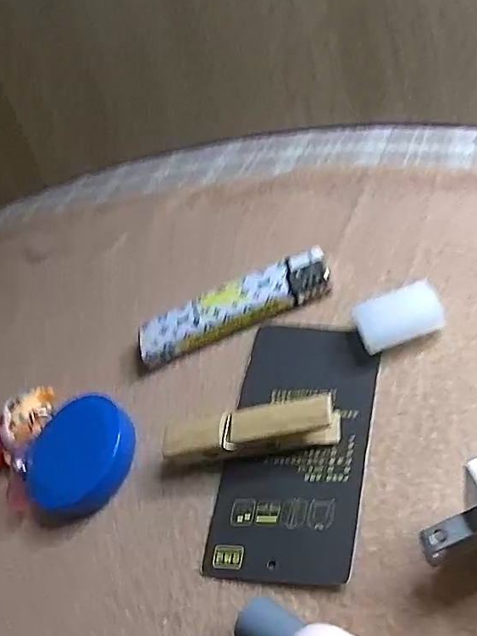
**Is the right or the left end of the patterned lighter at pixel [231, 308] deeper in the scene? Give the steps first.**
Ends: left [134, 356]; right [331, 267]
Axis, right to left (right, down, forward): [-0.91, 0.40, 0.14]
Result: the left end

